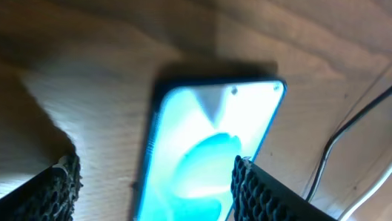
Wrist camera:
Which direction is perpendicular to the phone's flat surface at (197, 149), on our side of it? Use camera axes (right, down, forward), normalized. (0.53, 0.51, -0.68)
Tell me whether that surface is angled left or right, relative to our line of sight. Right.
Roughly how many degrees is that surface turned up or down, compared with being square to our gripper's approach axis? 3 degrees down.
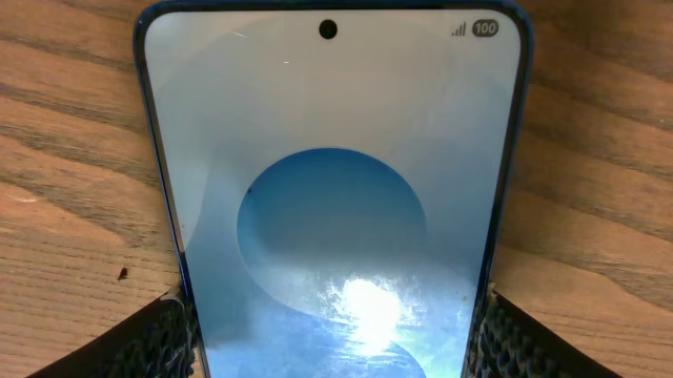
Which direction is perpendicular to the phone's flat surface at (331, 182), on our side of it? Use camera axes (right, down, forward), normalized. (-0.02, 0.36, -0.93)
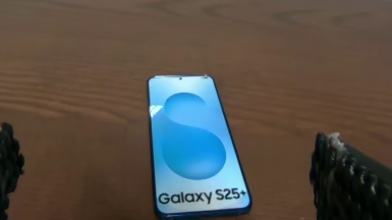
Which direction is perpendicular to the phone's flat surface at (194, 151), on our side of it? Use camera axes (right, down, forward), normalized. (0.09, -0.70, -0.70)
